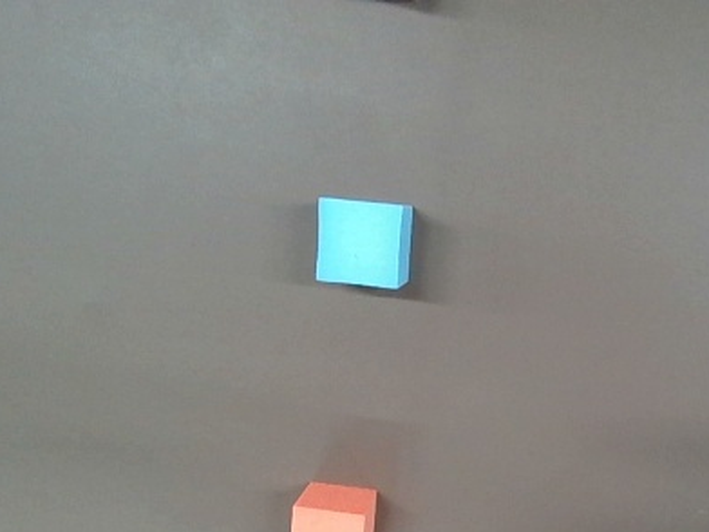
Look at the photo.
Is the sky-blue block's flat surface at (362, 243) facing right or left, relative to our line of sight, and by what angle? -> left by 10°
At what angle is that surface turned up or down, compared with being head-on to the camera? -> down by 1°
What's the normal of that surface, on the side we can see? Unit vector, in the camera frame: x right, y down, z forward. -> x=-0.18, y=0.05, z=-0.98
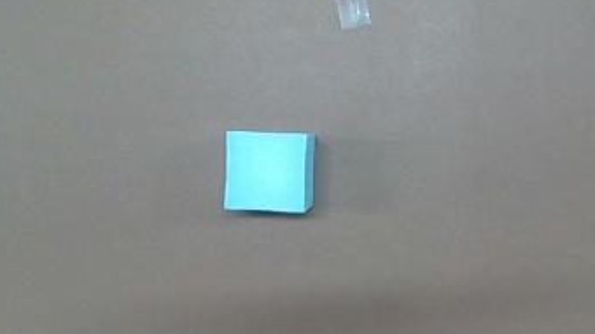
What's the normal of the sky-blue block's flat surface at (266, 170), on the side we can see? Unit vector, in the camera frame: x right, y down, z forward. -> x=-0.16, y=0.00, z=-0.99
